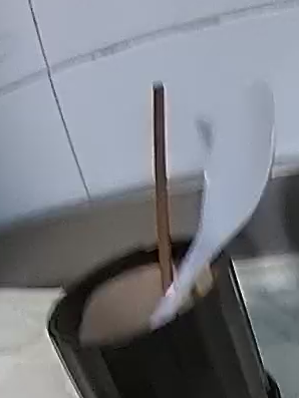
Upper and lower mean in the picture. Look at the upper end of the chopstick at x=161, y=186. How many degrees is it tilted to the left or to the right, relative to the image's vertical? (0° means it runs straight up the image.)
left by 2 degrees
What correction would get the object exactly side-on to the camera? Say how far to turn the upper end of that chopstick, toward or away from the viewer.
turn it toward the viewer by 24 degrees
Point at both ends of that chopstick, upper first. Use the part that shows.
x=159, y=82 and x=167, y=290
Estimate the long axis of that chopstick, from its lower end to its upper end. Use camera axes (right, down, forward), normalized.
(-0.07, -0.92, 0.37)
